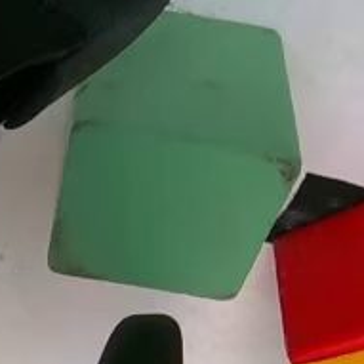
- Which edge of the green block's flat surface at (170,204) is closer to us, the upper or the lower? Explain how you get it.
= Normal (right, down, forward): (0.05, 0.59, -0.81)
Result: the upper edge
